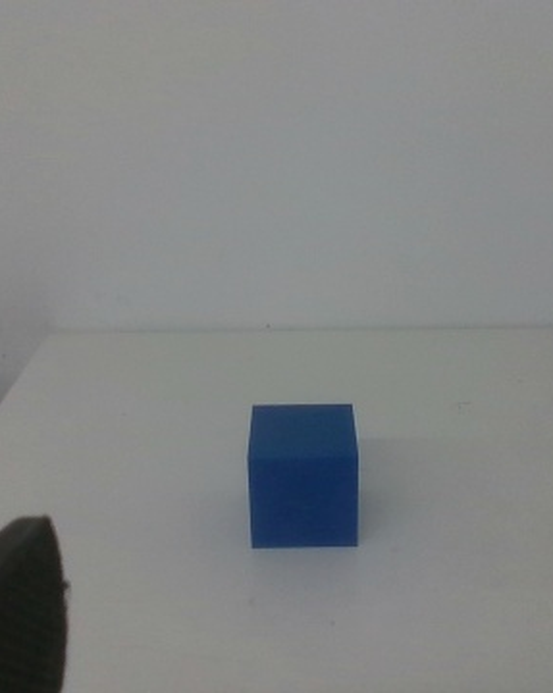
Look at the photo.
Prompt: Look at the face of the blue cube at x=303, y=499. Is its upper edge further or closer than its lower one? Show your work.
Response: Normal (right, down, forward): (-0.03, 0.47, -0.88)
Result: Closer.

